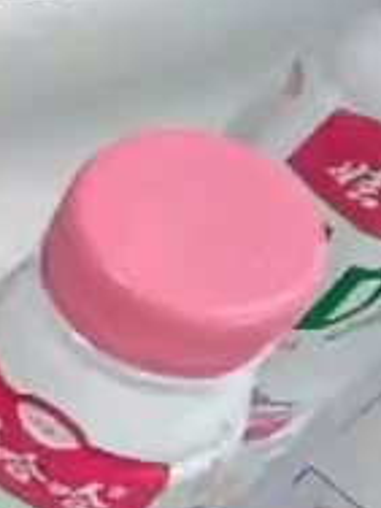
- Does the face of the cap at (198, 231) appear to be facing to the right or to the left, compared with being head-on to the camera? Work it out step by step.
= Normal (right, down, forward): [0.35, -0.52, -0.78]
Result: To the right
